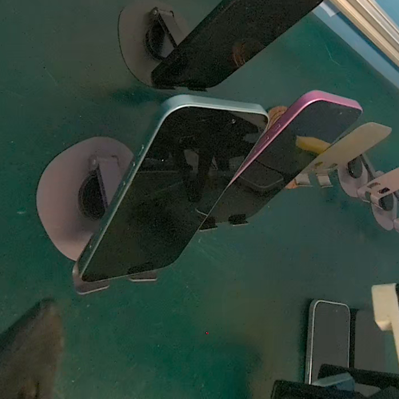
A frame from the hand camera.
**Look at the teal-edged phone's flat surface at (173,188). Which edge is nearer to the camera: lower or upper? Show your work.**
Normal (right, down, forward): x=0.37, y=0.79, z=-0.50
Result: upper

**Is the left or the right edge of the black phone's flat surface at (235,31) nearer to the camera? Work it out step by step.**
Normal (right, down, forward): x=0.22, y=0.96, z=-0.16
Result: left

